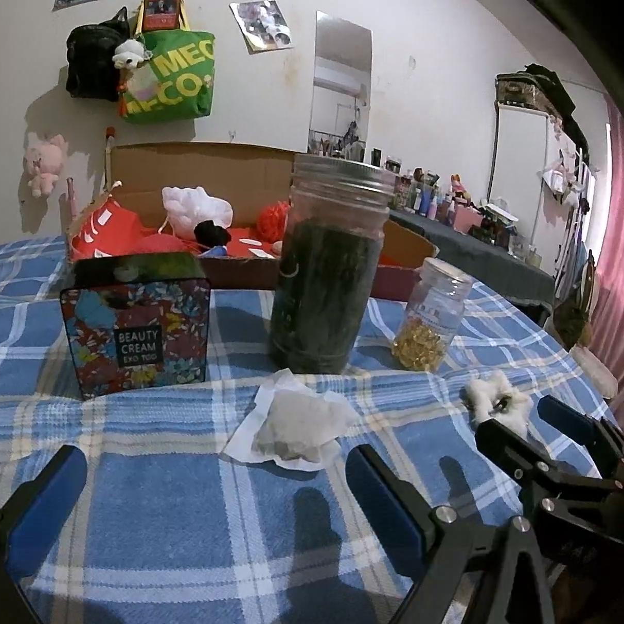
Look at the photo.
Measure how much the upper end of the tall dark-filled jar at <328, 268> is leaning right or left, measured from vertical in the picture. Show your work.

Ends: upper <347, 160>; lower <300, 375>
Result: 12 degrees right

